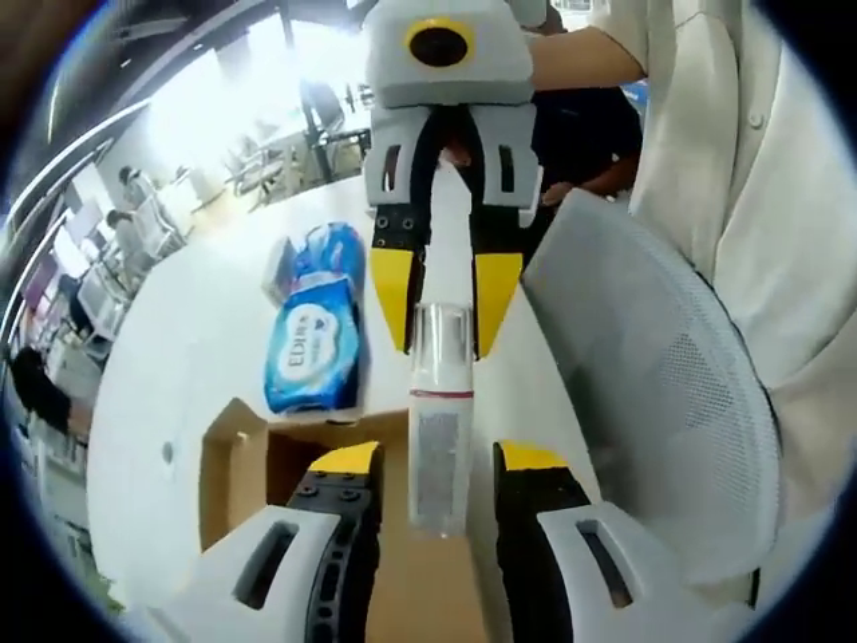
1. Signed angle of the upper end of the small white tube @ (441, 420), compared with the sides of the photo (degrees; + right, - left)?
0
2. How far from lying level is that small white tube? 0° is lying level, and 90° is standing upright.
26 degrees.
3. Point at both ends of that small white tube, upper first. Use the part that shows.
(440, 304) and (441, 535)
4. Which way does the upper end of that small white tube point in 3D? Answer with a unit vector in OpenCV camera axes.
[0.00, -0.98, 0.17]
